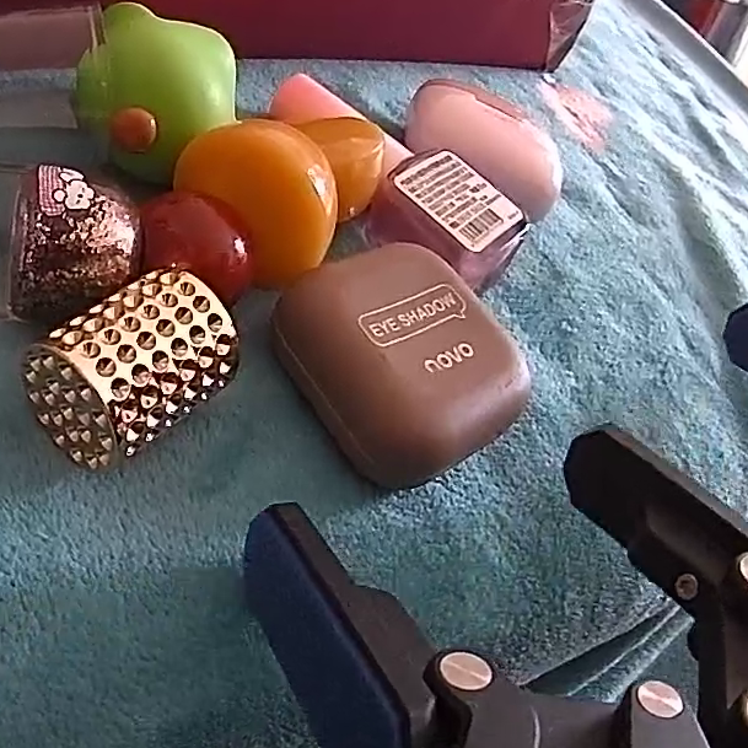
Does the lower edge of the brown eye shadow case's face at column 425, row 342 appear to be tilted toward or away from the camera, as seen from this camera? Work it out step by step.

Normal (right, down, forward): x=0.43, y=-0.57, z=-0.70
Result: Toward

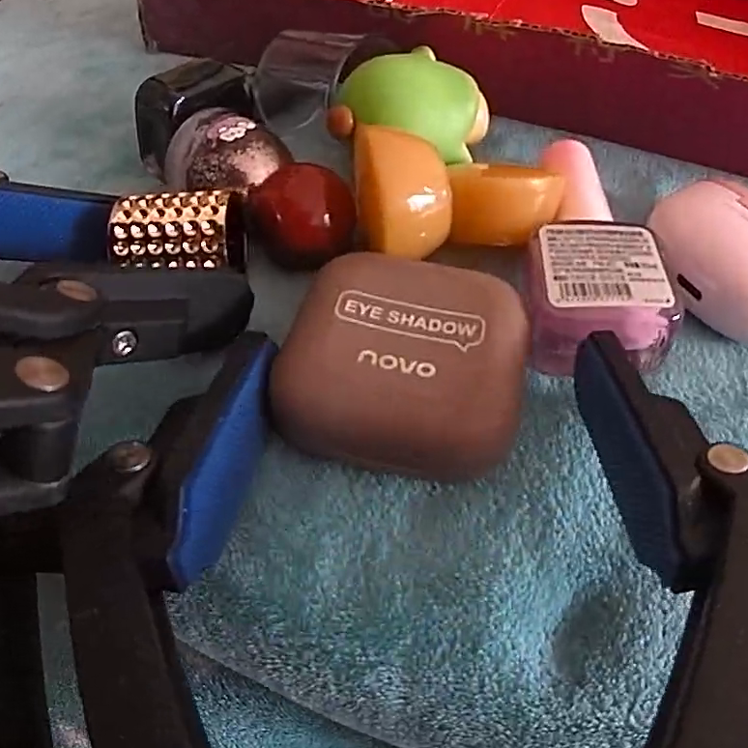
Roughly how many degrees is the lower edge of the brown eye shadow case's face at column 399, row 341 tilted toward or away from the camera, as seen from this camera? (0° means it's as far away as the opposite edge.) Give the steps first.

Normal (right, down, forward): x=-0.01, y=-0.56, z=-0.83
Result: 37 degrees toward

